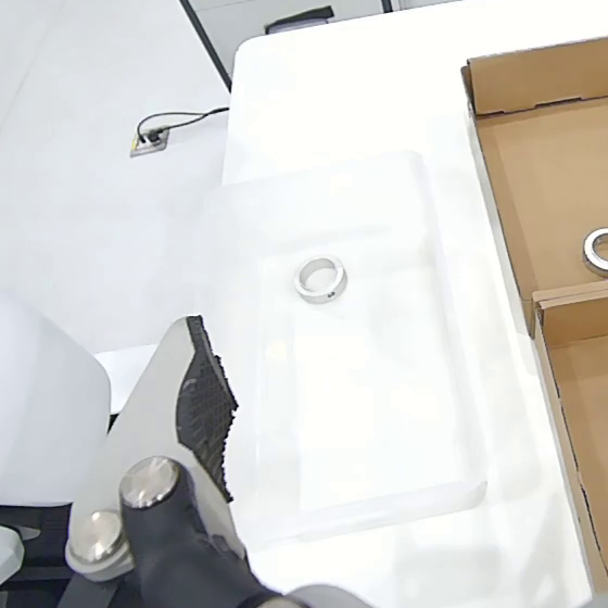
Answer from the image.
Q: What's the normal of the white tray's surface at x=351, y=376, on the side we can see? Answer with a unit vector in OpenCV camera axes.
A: x=-0.34, y=-0.49, z=-0.80
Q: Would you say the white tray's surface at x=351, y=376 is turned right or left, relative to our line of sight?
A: left
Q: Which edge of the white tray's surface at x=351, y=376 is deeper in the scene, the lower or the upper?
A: upper
